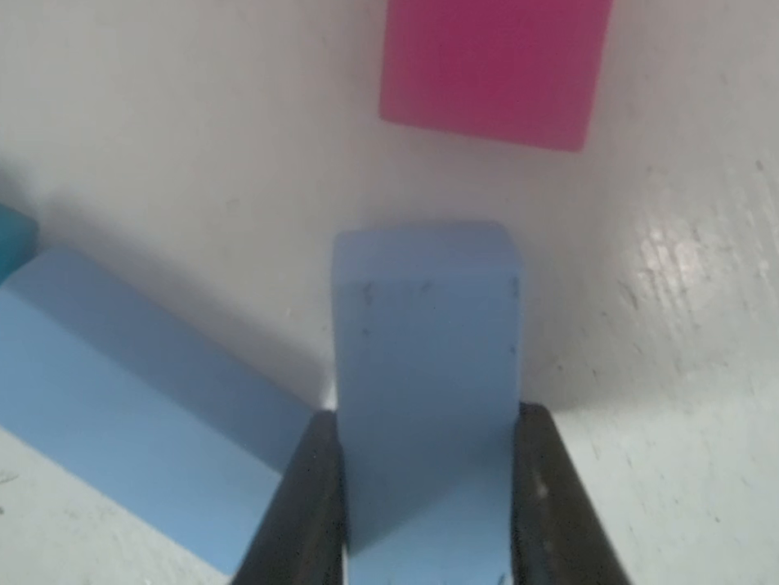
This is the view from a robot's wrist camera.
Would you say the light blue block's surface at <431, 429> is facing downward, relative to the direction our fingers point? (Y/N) N
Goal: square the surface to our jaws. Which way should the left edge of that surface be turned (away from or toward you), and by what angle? turn it away from me by 2 degrees
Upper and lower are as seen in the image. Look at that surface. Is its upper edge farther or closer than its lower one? closer
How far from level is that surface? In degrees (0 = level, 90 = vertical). 10 degrees
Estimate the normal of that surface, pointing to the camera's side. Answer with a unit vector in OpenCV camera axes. (0.07, 0.48, -0.87)
